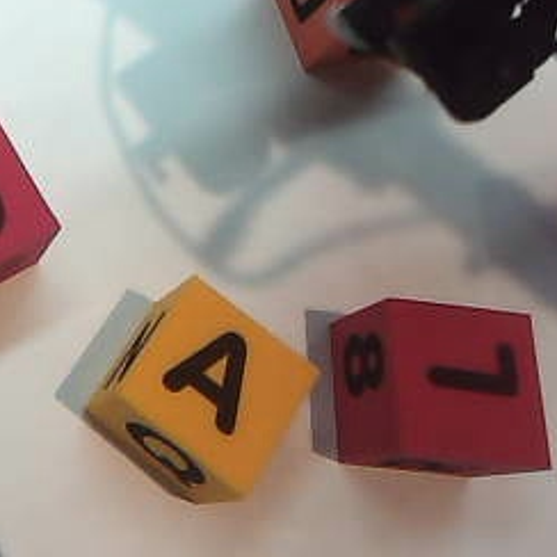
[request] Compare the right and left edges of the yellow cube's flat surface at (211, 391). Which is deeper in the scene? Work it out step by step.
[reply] Normal (right, down, forward): [0.36, -0.22, -0.91]
Result: right
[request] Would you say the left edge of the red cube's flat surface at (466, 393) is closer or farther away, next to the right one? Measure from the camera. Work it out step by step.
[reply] Normal (right, down, forward): [0.35, -0.22, -0.91]
Result: closer
